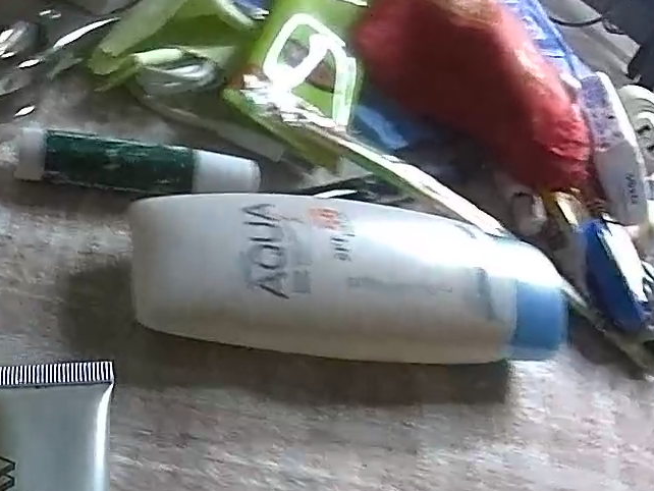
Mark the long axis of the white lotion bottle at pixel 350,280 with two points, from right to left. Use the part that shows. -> 568,315 and 127,260
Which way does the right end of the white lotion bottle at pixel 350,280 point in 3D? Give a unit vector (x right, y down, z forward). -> [0.91, 0.10, 0.41]
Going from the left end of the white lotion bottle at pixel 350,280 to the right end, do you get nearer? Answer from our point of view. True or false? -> False.
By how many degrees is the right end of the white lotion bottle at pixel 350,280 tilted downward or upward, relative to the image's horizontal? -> Down by 7°.
